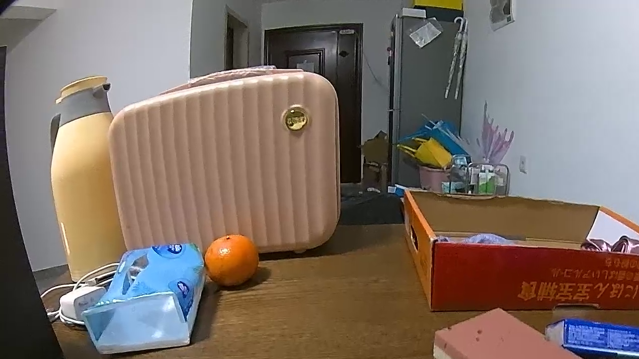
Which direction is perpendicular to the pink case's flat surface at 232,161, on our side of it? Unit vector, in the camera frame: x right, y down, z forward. x=-0.03, y=0.17, z=-0.99
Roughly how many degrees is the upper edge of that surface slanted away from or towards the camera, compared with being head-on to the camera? towards the camera by 7°
